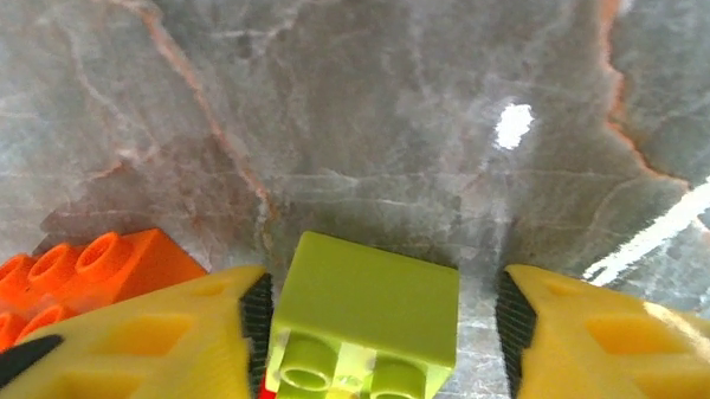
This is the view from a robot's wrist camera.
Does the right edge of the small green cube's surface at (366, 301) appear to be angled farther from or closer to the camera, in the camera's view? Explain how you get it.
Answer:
Normal (right, down, forward): [0.14, -0.61, -0.78]
Result: Farther
